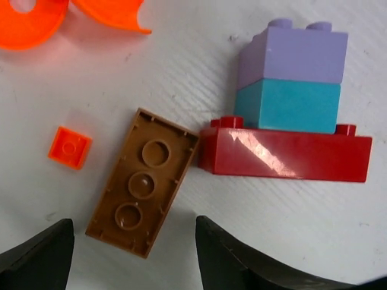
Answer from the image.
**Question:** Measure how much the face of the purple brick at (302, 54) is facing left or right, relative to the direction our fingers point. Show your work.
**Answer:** Normal (right, down, forward): [0.17, 0.00, -0.99]
Fingers: [-0.11, -0.68, 0.73]
Result: right by 1°

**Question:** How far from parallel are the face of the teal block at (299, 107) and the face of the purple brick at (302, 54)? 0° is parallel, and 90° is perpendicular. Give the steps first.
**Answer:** Normal (right, down, forward): [0.18, 0.03, -0.98]
Other normal: [0.17, 0.00, -0.99]
Result: 2°

